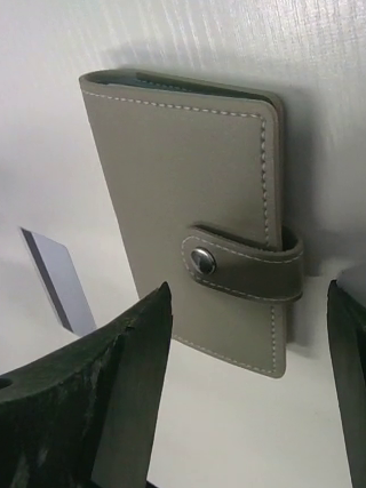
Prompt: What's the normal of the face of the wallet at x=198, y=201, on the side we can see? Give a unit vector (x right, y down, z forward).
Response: x=-0.64, y=0.49, z=-0.59

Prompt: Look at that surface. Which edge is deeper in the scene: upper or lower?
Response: the lower edge

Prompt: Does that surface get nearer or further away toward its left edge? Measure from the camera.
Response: further away

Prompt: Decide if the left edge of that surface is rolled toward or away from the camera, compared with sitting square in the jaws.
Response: away from the camera

